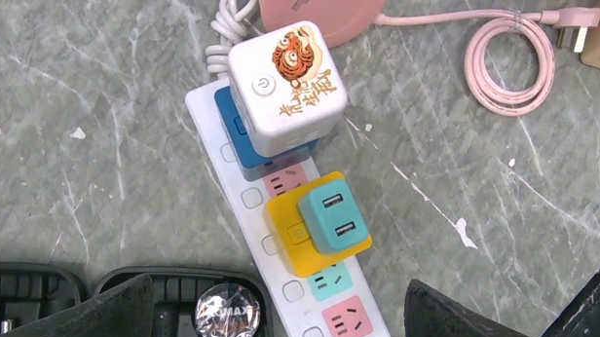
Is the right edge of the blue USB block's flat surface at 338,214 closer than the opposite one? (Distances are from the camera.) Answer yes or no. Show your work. Normal (right, down, forward): x=0.12, y=-0.13, z=-0.98
Result: no
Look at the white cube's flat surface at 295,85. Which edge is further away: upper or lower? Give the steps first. Normal (right, down, forward): x=0.11, y=-0.21, z=-0.97
Result: upper
